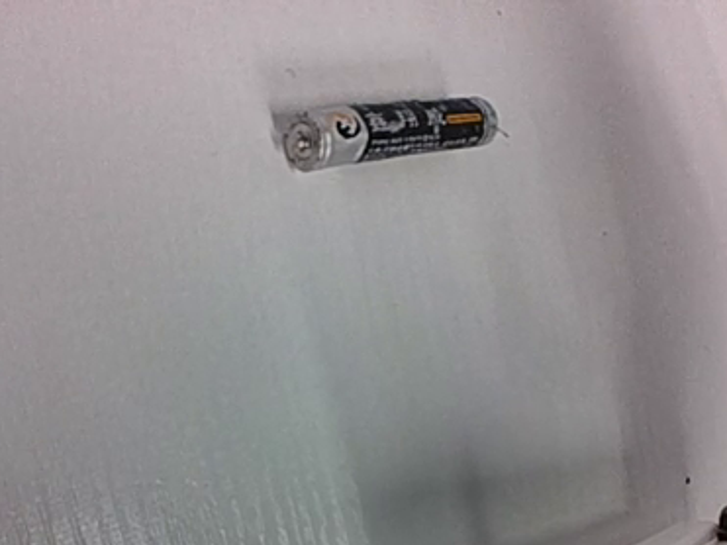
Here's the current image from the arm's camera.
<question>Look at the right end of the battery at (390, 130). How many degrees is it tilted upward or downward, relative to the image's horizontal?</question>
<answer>upward by 7 degrees</answer>
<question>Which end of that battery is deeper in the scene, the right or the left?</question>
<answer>the right end</answer>
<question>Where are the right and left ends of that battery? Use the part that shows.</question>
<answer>(497, 119) and (283, 146)</answer>
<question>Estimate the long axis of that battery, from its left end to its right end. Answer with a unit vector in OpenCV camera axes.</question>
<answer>(0.78, -0.24, 0.58)</answer>
